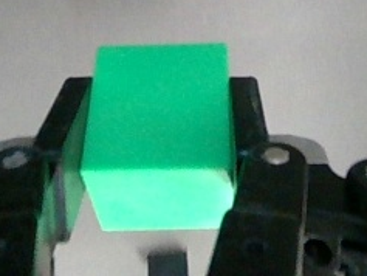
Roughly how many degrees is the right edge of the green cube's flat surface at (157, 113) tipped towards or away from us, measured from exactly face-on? 6° towards.
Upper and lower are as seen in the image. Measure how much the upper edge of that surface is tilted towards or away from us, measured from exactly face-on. 31° away.
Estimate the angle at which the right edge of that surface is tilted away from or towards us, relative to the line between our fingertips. 1° towards.
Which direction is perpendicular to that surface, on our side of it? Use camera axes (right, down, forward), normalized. x=-0.06, y=-0.48, z=-0.88
